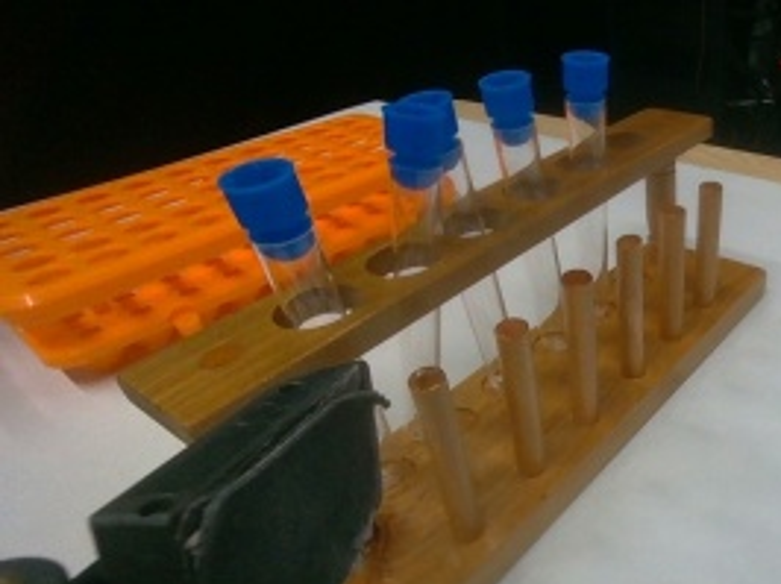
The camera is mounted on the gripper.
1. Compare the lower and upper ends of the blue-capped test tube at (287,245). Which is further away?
the lower end
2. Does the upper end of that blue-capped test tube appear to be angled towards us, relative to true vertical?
yes
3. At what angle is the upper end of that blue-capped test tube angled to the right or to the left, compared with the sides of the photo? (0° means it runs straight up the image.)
to the left by 24°
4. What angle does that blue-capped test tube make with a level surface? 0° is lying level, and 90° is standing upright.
75°
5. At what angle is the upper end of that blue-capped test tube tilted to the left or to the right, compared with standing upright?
to the left by 2°
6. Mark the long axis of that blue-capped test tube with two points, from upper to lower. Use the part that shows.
(250,161) and (321,324)
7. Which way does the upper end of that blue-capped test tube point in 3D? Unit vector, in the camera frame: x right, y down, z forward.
x=-0.20, y=-0.71, z=-0.67
